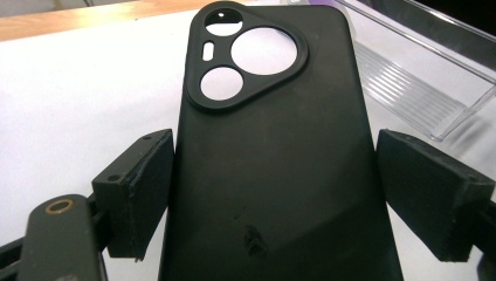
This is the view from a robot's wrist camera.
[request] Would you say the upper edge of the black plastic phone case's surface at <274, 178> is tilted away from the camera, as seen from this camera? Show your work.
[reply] Normal (right, down, forward): (0.00, -0.39, -0.92)
Result: Yes
